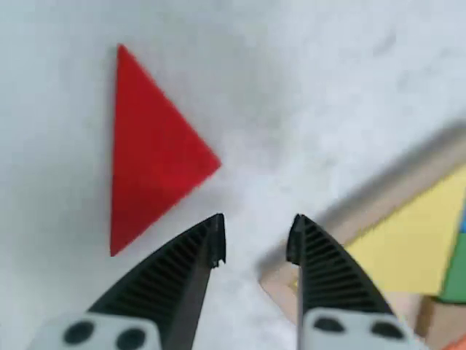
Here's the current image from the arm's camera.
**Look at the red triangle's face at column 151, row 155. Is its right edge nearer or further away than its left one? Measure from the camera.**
Nearer

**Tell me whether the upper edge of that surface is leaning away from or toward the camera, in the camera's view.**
Toward

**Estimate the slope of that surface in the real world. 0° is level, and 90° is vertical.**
2°

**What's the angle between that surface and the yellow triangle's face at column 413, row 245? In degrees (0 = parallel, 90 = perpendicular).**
2°

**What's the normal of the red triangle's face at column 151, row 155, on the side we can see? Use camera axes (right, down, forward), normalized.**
(-0.08, 0.21, -0.97)

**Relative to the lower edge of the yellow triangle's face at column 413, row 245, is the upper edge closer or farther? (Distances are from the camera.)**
Closer

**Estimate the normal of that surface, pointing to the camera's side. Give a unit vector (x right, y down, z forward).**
(-0.05, 0.20, -0.98)

